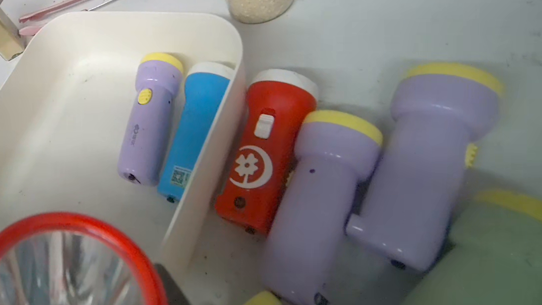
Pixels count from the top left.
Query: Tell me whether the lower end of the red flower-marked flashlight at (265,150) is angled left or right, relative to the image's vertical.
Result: Left
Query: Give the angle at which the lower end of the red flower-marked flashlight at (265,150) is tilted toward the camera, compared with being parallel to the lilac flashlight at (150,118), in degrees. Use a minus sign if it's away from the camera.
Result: -4
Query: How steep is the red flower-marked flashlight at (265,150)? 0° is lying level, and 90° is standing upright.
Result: 8°
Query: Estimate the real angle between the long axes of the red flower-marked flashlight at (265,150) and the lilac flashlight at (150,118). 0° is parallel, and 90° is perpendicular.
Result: 12°
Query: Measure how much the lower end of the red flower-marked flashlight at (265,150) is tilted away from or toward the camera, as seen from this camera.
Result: 18° toward the camera
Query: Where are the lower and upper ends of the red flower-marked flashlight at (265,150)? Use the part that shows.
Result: (242,228) and (288,71)
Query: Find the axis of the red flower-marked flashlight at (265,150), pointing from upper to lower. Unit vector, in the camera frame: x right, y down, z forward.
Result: x=-0.27, y=0.92, z=-0.29
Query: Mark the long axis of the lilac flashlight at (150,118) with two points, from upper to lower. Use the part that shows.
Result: (163,53) and (137,183)
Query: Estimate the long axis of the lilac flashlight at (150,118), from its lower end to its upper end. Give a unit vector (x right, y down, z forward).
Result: x=0.08, y=-0.93, z=0.36
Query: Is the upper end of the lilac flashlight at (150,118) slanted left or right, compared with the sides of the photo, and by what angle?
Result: 11° right
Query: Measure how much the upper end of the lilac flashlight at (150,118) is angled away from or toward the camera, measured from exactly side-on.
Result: 24° away from the camera
